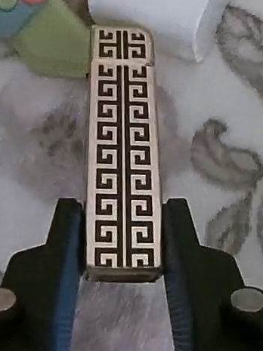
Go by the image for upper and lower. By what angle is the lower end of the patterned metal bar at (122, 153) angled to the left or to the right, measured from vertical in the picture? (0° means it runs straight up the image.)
Right by 1°

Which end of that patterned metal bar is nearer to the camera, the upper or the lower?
Lower

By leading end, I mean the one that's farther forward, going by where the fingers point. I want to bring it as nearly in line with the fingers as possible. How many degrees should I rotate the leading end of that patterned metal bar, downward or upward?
Turn it down by 40°

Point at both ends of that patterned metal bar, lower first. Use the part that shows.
(124, 281) and (119, 25)

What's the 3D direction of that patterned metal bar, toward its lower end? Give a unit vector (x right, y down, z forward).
x=0.03, y=0.91, z=-0.42

